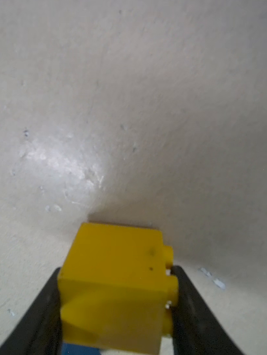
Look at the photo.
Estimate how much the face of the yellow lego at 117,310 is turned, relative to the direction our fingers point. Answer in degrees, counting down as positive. -14
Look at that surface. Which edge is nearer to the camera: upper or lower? Upper.
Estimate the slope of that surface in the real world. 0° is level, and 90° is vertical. 6°.
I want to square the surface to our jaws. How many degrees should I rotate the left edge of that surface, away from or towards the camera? Turn it 5° towards the camera.
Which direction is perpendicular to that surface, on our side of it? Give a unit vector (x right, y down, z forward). x=-0.02, y=0.30, z=-0.95
